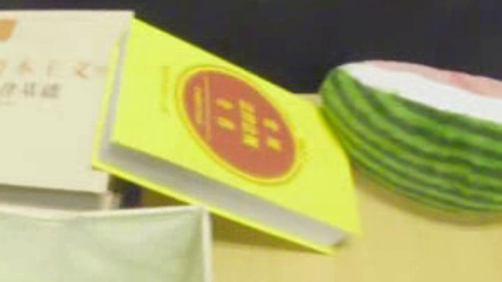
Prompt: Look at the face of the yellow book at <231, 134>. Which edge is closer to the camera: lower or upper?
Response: The lower edge

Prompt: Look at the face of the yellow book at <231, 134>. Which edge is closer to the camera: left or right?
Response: The left edge

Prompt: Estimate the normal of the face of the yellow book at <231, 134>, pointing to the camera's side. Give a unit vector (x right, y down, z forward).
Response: x=0.59, y=-0.56, z=-0.58

